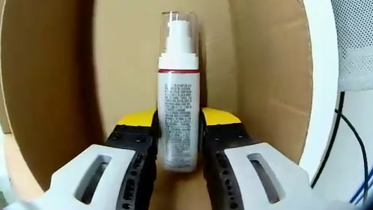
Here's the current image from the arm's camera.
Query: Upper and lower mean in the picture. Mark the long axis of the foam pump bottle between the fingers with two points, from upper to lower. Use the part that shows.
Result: x=179, y=12 and x=177, y=172
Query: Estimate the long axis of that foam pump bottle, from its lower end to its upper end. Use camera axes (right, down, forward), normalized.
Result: x=0.00, y=-1.00, z=-0.06
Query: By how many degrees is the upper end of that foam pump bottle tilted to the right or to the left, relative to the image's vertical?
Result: 1 degree right.
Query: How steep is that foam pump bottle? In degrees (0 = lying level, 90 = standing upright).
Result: 14 degrees.
